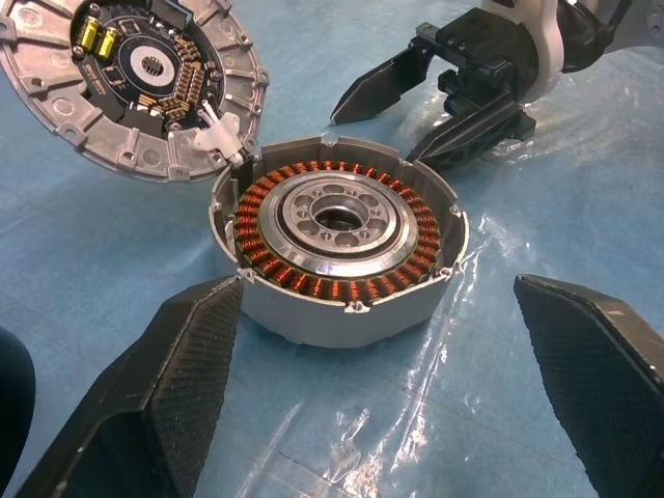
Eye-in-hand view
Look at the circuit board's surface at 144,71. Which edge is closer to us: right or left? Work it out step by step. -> Normal (right, down, forward): (0.61, -0.18, -0.77)
Result: Left.
